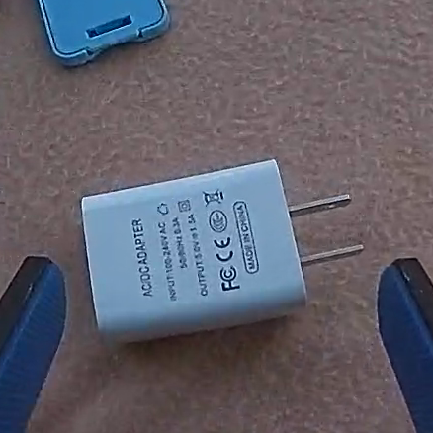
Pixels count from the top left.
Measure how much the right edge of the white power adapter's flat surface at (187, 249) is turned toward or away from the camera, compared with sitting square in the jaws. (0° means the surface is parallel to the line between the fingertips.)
2° toward the camera.

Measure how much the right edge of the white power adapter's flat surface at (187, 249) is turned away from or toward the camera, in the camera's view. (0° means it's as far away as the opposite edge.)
4° toward the camera.

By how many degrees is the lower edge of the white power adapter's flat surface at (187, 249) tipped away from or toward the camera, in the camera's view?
10° toward the camera.

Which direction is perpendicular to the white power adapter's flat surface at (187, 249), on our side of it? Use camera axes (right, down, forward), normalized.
[-0.03, -0.23, -0.97]

